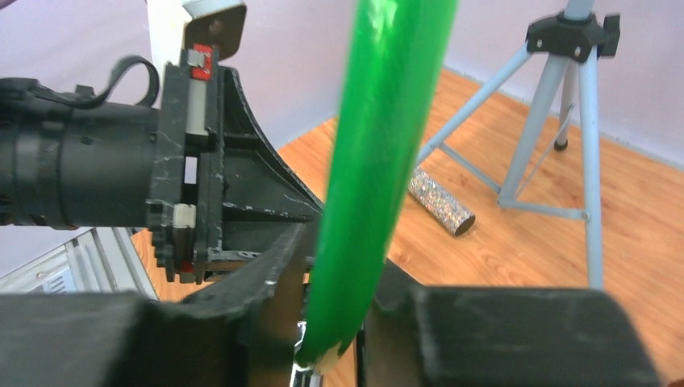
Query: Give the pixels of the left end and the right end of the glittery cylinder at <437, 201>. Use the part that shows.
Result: <409, 173> and <467, 230>
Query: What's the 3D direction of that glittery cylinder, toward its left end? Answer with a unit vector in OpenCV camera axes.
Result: [-0.51, -0.64, 0.57]
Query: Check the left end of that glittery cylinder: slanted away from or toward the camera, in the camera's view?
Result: away
